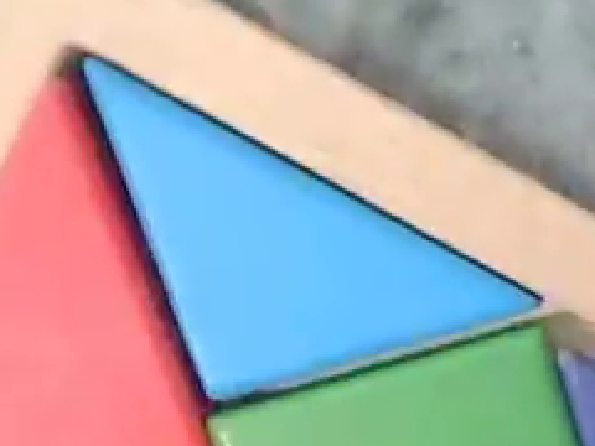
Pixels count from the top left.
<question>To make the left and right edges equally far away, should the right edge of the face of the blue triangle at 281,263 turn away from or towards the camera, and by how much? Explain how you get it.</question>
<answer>Normal (right, down, forward): [-0.17, 0.03, -0.99]
Result: turn it away from the camera by 10°</answer>
